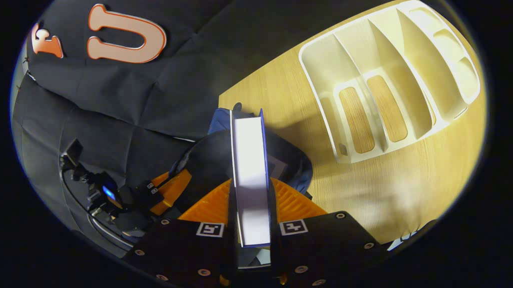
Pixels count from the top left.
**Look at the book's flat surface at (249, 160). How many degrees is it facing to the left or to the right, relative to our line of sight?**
4° to the left.

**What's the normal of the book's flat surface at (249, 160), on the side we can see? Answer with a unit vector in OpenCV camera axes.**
(-0.02, -0.14, -0.99)

